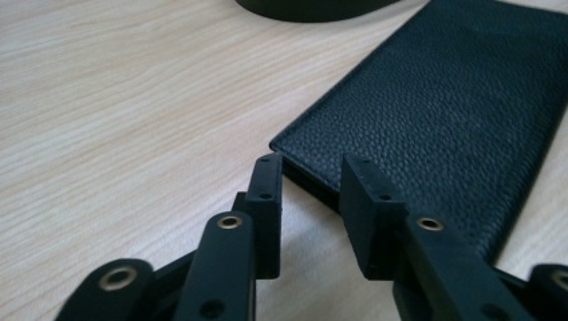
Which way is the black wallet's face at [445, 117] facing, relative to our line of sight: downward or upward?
up
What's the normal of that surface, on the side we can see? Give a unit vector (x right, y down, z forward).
x=-0.06, y=-0.57, z=-0.82
